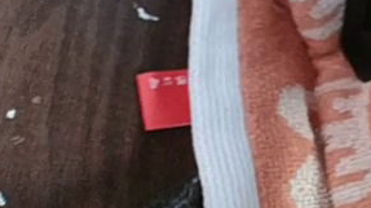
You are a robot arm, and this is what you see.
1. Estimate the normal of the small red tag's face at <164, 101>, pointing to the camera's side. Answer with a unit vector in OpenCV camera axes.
x=0.18, y=-0.20, z=-0.96
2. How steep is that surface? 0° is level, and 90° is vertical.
2°
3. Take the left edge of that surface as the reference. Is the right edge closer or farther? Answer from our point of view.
farther
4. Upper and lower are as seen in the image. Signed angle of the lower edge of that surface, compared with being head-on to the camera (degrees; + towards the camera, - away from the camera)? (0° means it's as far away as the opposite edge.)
12
